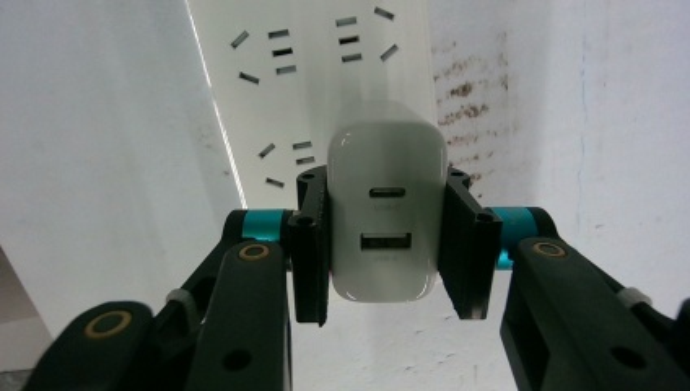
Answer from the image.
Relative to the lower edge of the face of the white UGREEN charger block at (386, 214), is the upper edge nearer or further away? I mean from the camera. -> nearer
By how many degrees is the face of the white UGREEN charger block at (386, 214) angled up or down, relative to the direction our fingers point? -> up by 2°
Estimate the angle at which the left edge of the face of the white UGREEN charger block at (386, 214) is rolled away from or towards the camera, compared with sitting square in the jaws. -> away by 1°
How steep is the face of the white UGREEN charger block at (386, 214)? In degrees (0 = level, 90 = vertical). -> 5°
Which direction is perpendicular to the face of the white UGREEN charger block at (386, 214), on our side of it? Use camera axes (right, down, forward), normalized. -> x=-0.01, y=0.28, z=-0.96
